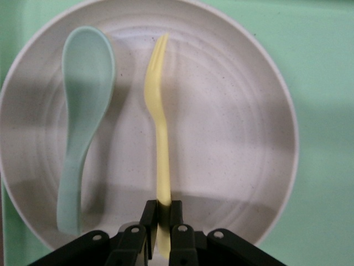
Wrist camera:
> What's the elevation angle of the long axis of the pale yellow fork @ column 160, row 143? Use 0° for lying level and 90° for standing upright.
5 degrees
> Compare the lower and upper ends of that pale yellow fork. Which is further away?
the lower end
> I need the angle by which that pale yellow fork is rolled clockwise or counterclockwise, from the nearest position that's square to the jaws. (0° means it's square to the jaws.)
3 degrees counterclockwise
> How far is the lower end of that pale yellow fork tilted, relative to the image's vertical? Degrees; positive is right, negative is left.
4
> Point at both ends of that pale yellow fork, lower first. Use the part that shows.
column 168, row 257 and column 151, row 33
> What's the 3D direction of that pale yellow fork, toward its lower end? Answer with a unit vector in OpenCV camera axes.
x=0.07, y=1.00, z=0.07
